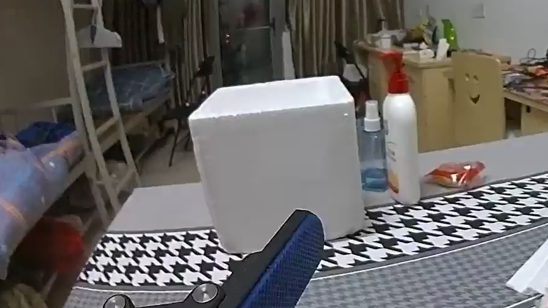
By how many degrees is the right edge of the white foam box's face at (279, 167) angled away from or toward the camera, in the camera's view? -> 1 degree toward the camera.
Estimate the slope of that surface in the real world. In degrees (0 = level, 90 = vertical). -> 88 degrees.
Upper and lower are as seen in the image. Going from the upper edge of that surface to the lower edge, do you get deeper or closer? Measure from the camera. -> Deeper.
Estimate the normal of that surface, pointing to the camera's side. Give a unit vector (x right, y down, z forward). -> x=-0.03, y=0.36, z=-0.93
